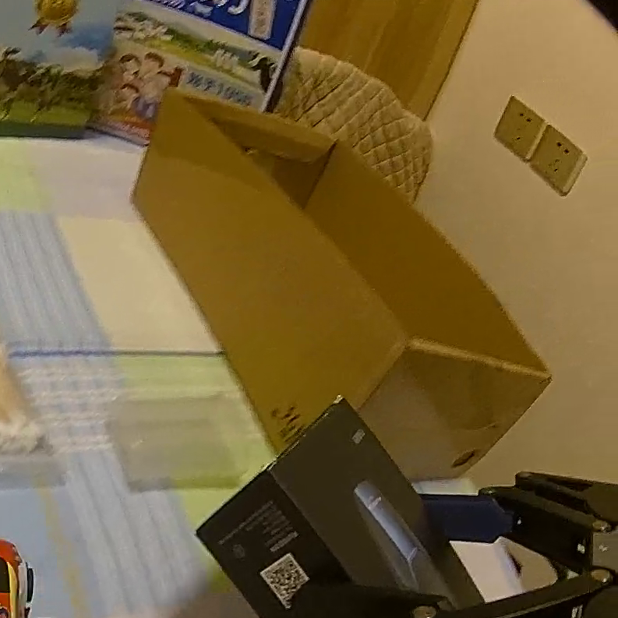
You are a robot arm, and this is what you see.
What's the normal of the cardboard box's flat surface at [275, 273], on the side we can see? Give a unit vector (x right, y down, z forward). (-0.74, -0.06, -0.67)
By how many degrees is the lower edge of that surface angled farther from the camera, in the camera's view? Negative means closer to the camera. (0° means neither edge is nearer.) -7
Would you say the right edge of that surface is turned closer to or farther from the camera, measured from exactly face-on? closer
